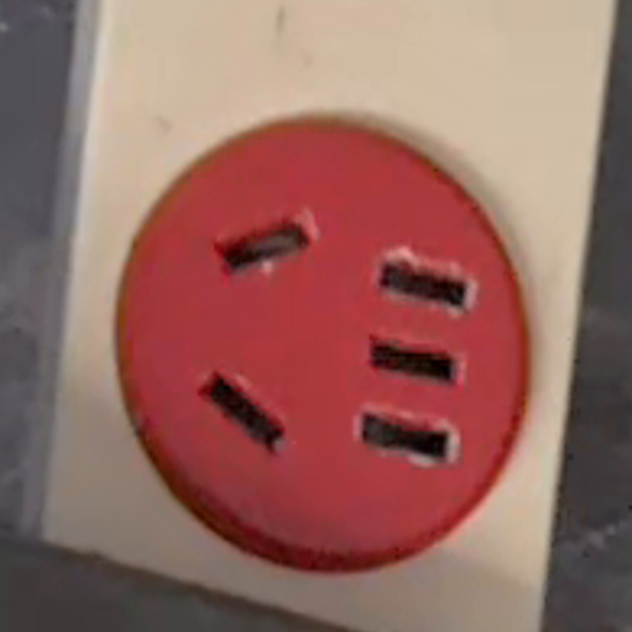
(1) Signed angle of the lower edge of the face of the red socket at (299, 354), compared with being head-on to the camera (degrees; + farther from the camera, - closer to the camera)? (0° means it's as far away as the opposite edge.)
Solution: -9
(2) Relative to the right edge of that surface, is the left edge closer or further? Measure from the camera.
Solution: Closer.
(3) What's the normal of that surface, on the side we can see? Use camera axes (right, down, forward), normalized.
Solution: x=0.17, y=-0.16, z=-0.97
